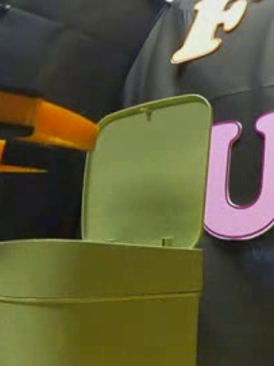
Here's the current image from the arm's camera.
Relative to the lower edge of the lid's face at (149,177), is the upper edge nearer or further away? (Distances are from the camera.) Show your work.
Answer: Normal (right, down, forward): x=-0.69, y=-0.14, z=-0.71
Result: further away
